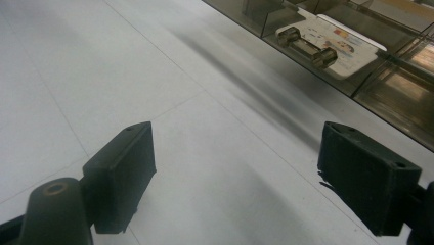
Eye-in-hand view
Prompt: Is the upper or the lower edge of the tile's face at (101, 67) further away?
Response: the upper edge

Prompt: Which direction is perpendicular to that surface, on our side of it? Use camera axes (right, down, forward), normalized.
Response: (0.07, -0.59, -0.80)

